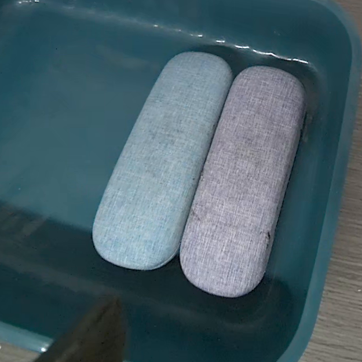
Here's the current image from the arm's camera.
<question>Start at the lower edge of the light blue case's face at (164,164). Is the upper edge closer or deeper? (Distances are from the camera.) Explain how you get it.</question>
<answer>Normal (right, down, forward): [-0.34, -0.23, -0.91]
Result: deeper</answer>
